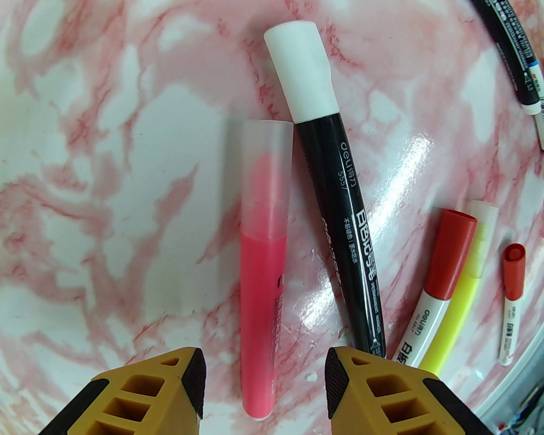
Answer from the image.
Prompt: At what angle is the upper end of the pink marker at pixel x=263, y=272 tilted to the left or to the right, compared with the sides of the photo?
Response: to the right by 3°

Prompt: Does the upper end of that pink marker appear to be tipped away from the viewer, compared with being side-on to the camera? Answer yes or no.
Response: no

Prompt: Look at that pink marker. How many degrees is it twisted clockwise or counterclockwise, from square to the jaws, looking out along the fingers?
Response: clockwise by 2°

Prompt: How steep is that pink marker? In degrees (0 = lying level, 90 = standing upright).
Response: 3°

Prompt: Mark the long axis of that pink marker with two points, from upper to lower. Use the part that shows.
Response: x=269, y=120 and x=256, y=419

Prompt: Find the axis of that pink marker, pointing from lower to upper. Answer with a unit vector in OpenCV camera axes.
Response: (0.05, -0.97, -0.23)

